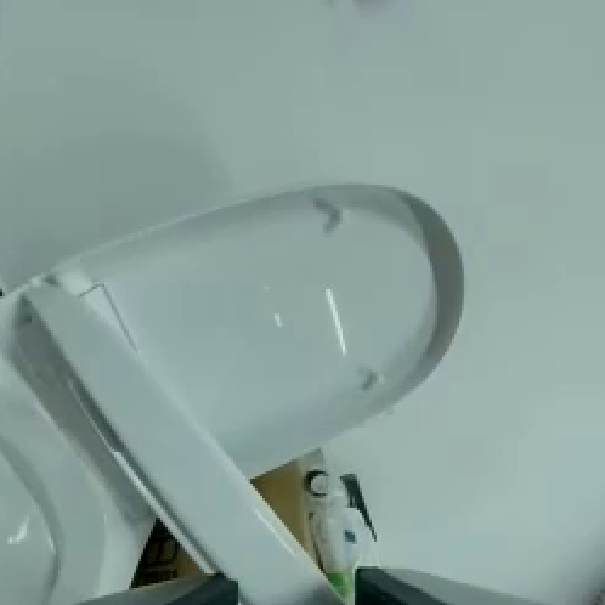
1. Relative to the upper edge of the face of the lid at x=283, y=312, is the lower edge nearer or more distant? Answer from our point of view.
more distant
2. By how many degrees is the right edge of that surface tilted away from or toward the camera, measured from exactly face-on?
away by 11°
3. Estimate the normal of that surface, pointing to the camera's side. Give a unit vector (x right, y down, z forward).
(0.23, 0.22, -0.95)
